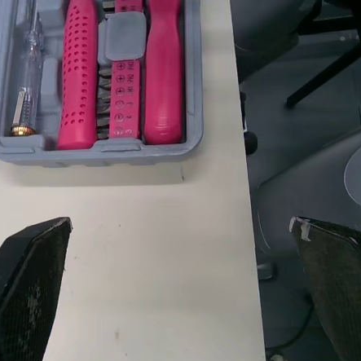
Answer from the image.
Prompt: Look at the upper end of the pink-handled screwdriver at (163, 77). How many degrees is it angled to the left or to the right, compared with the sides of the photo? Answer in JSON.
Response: {"direction": "right", "degrees": 1}

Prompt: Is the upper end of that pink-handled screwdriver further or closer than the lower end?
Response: further

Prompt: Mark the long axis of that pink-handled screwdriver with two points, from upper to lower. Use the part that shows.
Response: (164, 0) and (163, 144)

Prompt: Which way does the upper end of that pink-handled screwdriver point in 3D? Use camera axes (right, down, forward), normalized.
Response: x=0.00, y=-0.97, z=0.24

